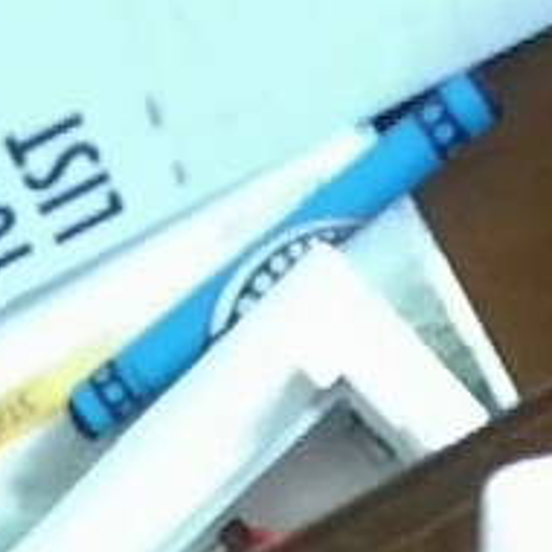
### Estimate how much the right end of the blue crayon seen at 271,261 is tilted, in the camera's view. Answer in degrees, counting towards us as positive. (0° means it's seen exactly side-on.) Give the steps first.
Ends: right 479,87; left 73,425
Axis, left to right (right, down, forward): x=0.78, y=-0.62, z=-0.04
Result: 2

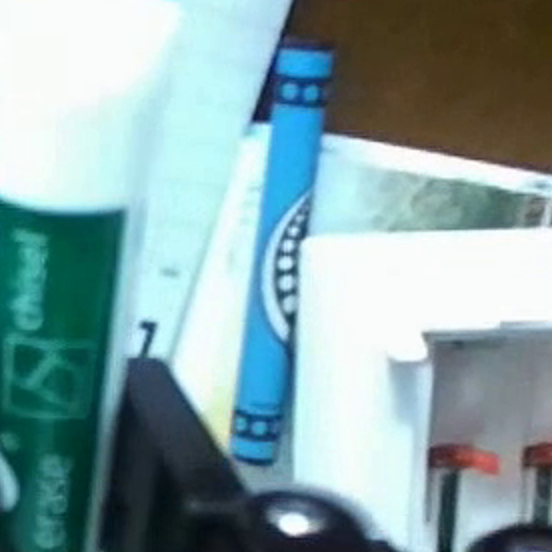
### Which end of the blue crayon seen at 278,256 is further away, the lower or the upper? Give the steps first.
Ends: upper 304,45; lower 253,464
Axis, lower to upper (right, down, forward): x=0.11, y=-0.97, z=-0.21
Result: lower

